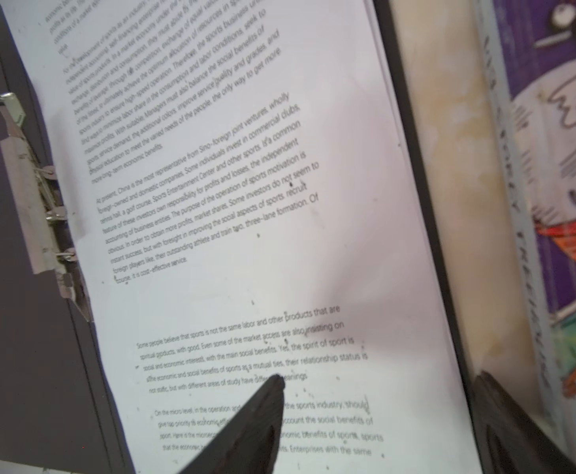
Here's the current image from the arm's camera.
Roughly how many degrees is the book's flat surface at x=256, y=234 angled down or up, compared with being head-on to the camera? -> 8° down
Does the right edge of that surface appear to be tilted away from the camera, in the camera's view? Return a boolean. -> false
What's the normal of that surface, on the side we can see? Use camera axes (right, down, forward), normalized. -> (-0.61, 0.11, -0.78)
